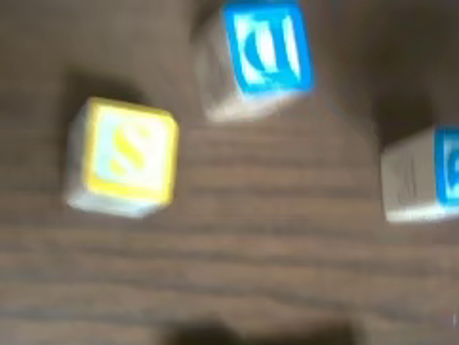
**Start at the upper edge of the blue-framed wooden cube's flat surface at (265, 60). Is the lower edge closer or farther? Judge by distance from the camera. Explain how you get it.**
Normal (right, down, forward): [0.44, -0.21, -0.87]
Result: closer

